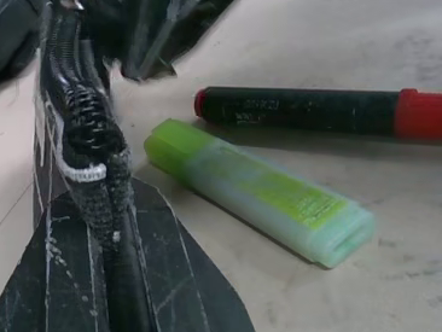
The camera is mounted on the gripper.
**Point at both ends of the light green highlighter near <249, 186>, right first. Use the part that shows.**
<361, 250> and <151, 131>

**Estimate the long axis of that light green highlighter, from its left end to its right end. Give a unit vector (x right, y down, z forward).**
x=0.62, y=0.36, z=-0.70

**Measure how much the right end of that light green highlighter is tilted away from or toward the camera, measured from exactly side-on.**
Toward the camera by 43 degrees

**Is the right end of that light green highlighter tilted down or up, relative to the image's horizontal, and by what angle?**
Down by 30 degrees

